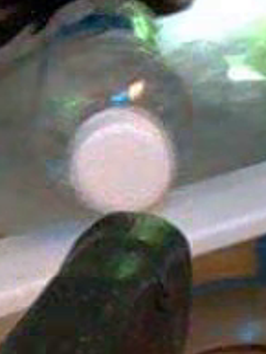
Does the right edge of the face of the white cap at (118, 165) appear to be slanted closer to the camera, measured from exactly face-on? No
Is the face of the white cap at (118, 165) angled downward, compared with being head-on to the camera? Yes
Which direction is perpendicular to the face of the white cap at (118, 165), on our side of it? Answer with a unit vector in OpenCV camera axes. (0.24, 0.27, -0.93)
